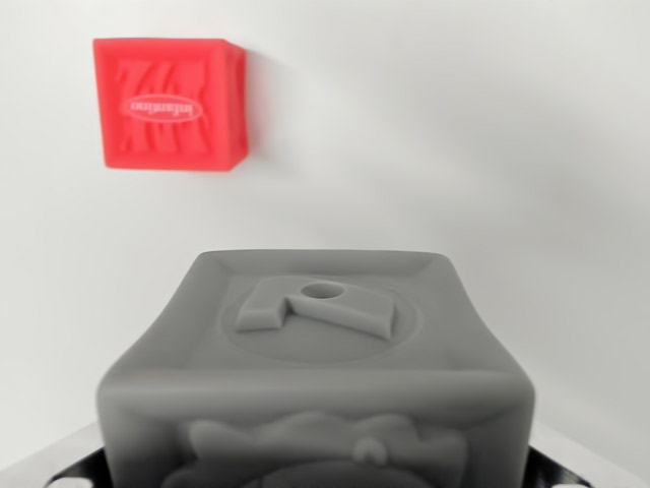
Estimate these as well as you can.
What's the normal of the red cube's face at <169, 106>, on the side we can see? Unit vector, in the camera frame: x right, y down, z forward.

(-0.02, 0.25, -0.97)

